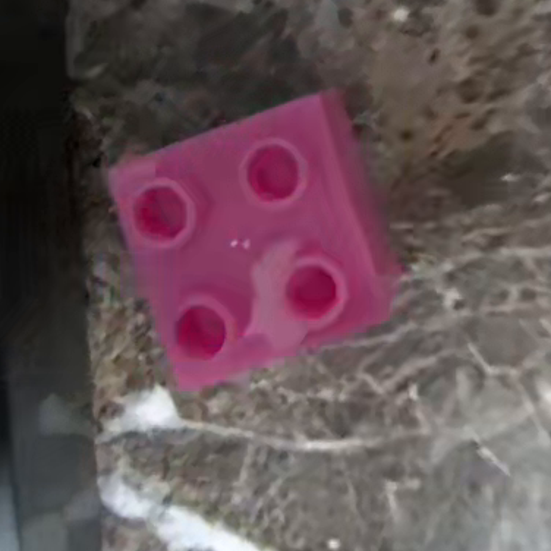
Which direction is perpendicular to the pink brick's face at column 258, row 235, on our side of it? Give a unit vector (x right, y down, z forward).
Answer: (-0.15, 0.14, -0.98)
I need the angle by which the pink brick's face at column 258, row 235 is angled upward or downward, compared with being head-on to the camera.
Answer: Down by 6°
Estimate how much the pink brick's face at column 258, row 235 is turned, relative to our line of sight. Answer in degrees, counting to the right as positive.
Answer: -10
